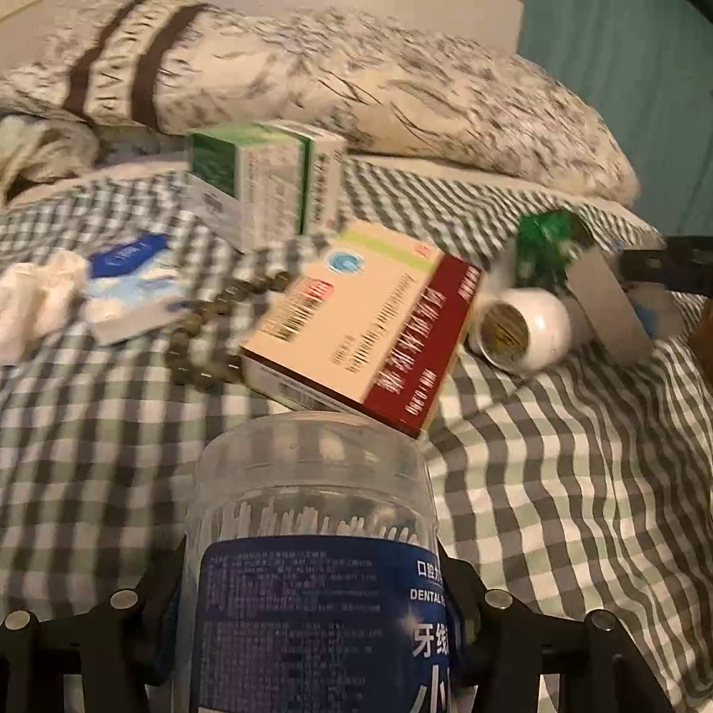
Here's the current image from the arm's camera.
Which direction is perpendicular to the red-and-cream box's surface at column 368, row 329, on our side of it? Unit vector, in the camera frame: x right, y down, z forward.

(0.12, -0.60, -0.79)

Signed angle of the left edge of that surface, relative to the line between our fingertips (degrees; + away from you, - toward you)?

0

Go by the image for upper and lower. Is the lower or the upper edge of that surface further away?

the upper edge

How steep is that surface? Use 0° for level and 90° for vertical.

10°

